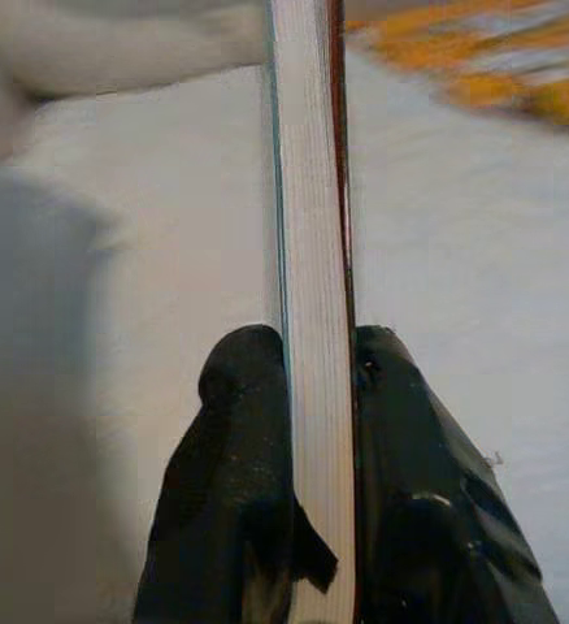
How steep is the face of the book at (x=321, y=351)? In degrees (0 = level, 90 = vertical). 30 degrees
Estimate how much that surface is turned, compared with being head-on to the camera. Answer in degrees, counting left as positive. -5
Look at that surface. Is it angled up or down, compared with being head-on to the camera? up
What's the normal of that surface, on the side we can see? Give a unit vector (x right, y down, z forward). x=0.02, y=-0.35, z=-0.94
